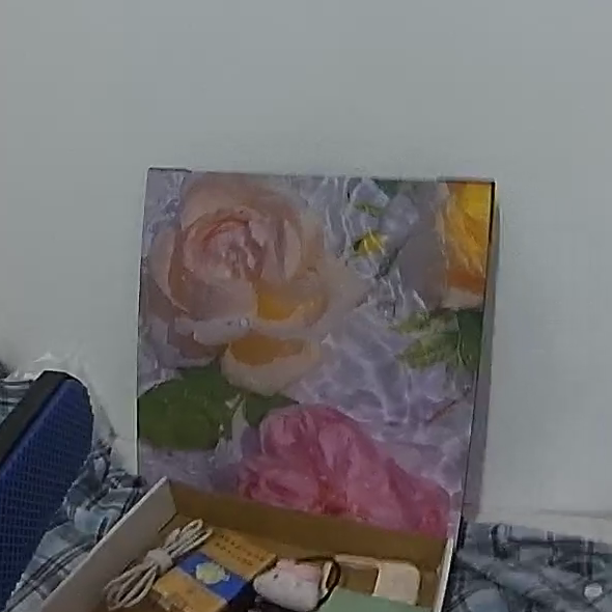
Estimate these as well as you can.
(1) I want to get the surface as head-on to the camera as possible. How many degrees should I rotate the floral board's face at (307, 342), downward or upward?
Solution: turn it 8° upward
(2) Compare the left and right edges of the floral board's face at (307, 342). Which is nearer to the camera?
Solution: the right edge
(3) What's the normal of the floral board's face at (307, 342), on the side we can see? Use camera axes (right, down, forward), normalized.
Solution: [-0.40, 0.08, -0.91]
